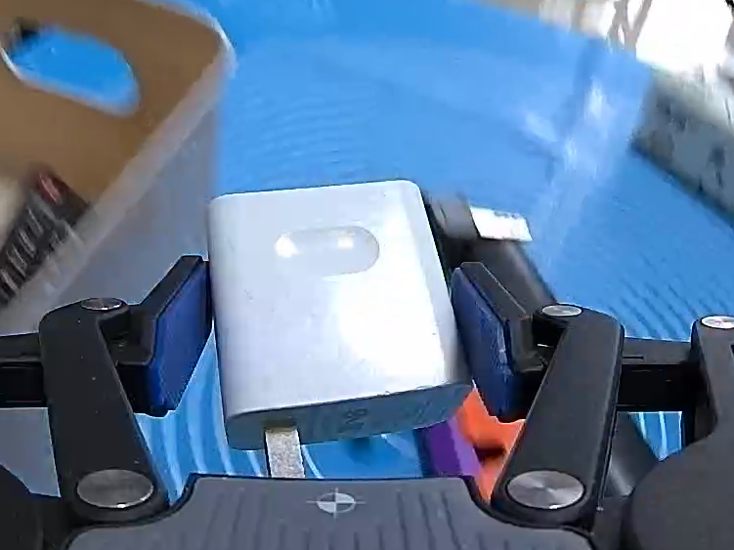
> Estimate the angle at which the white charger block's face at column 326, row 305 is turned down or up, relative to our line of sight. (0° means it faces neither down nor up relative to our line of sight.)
31° up
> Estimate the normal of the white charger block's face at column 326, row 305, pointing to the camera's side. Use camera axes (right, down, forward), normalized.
(0.05, -0.55, -0.83)
